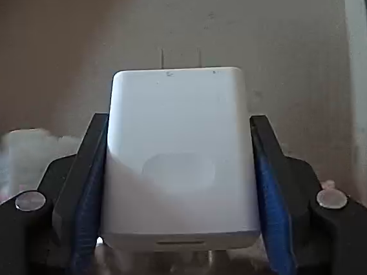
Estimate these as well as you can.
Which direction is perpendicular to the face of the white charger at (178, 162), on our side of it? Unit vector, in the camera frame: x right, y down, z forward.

[-0.06, -0.47, -0.88]

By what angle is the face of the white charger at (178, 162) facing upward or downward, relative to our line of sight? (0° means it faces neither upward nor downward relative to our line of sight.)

Upward by 25 degrees.

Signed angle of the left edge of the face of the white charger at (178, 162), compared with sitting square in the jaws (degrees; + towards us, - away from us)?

-4

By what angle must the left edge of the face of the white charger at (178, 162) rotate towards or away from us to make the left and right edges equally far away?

Turn it towards us by 4 degrees.

